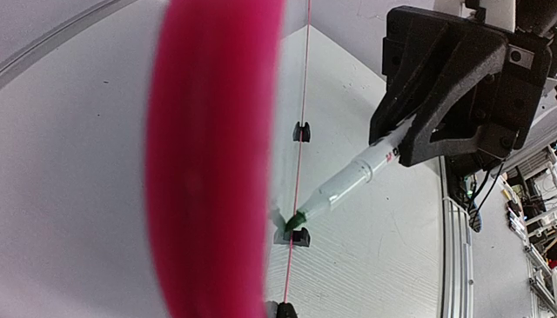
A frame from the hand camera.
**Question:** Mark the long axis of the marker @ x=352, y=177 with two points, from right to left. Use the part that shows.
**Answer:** x=417, y=121 and x=284, y=230

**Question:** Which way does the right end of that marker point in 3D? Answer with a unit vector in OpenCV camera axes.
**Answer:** x=0.76, y=-0.48, z=0.44

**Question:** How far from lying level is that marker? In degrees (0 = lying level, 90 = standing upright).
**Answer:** 16°

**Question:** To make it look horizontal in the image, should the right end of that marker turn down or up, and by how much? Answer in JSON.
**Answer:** {"turn": "down", "degrees": 39}

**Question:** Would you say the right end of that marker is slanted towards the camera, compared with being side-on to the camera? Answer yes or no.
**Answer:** no

